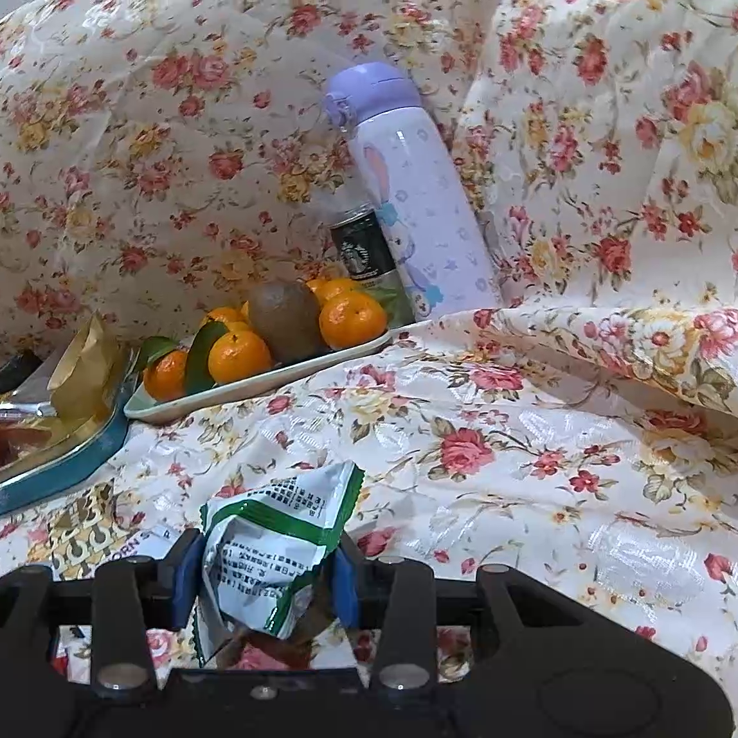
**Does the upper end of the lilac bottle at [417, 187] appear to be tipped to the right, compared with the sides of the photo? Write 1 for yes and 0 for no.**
0

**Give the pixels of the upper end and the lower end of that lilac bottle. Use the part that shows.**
[357, 64] and [465, 316]

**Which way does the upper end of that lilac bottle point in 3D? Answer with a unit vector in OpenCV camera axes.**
(-0.33, -0.93, -0.17)

